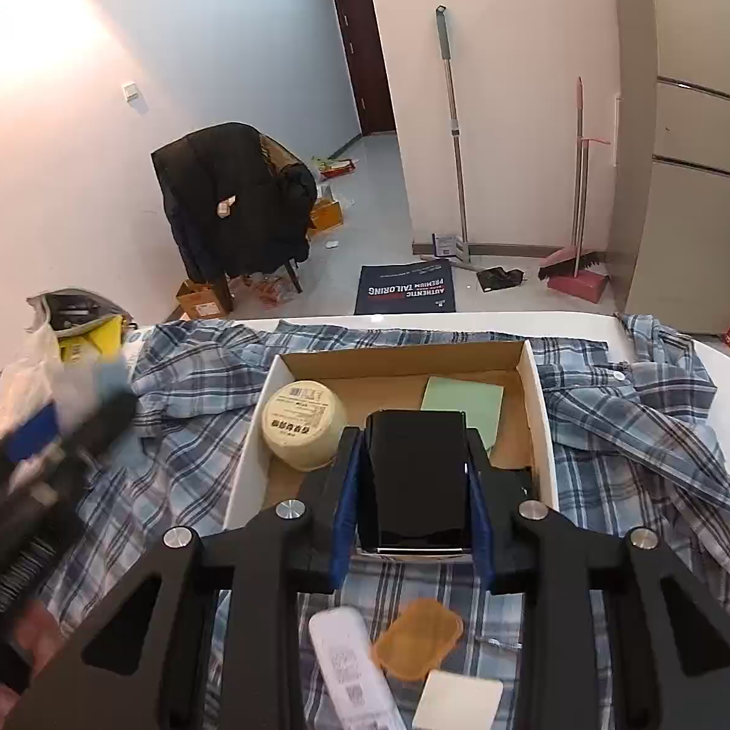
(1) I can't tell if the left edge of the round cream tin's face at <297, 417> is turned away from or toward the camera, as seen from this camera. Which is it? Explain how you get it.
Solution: Normal (right, down, forward): [-0.21, -0.63, -0.75]
Result: Away from the camera
